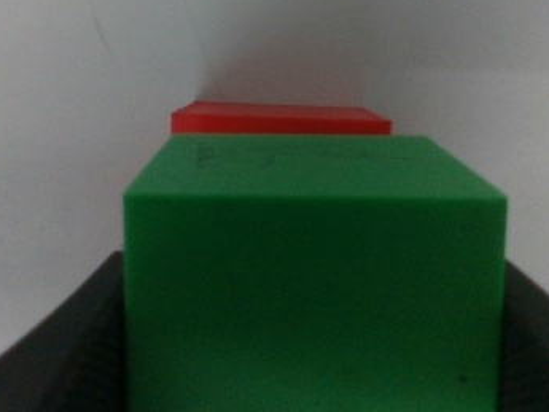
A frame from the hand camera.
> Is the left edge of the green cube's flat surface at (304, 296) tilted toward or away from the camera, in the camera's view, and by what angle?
Toward by 5 deg.
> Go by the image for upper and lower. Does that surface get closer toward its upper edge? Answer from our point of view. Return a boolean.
True
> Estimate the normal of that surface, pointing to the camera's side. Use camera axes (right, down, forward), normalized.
(0.04, 0.20, -0.98)
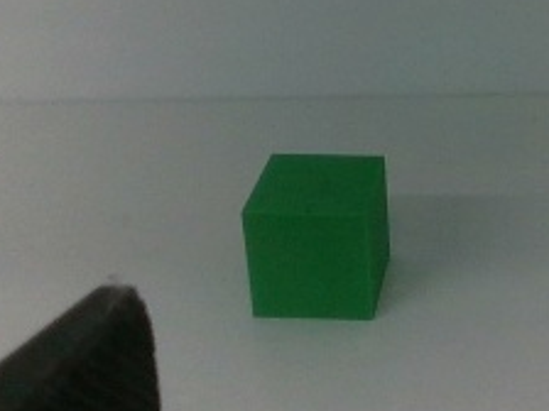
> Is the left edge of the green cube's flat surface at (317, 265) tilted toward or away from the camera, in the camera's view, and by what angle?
Away by 12 deg.
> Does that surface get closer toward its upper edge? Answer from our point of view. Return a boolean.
True
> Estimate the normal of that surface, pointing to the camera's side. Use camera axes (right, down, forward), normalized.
(-0.21, 0.51, -0.83)
